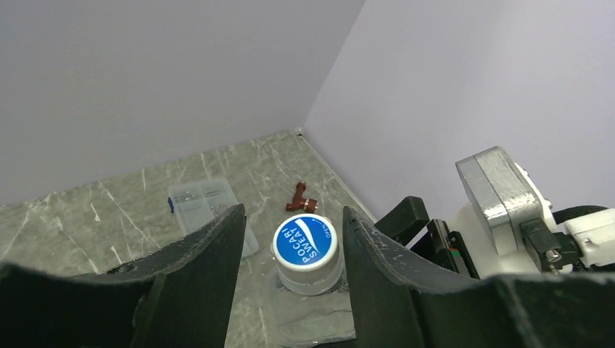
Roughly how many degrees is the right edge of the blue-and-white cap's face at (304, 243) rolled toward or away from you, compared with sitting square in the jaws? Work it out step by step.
Normal (right, down, forward): (-0.13, -0.63, -0.76)
Line between the fingertips: (1.00, 0.01, 0.00)
Result: 8° toward.
